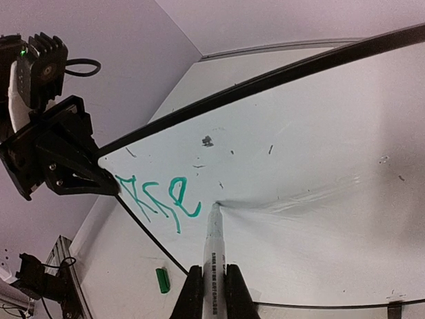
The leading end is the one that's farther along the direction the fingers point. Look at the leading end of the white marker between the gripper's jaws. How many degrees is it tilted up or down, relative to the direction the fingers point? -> down by 10 degrees
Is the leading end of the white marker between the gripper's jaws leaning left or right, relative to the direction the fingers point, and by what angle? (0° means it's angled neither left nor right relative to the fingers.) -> 0 degrees
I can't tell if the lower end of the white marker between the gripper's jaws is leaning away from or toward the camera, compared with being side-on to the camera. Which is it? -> toward the camera
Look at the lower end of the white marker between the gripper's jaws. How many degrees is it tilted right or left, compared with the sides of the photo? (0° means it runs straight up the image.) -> 0 degrees
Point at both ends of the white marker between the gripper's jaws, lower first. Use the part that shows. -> x=214, y=318 and x=214, y=203
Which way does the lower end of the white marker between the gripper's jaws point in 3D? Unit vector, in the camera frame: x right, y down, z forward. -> (-0.01, 0.31, -0.95)
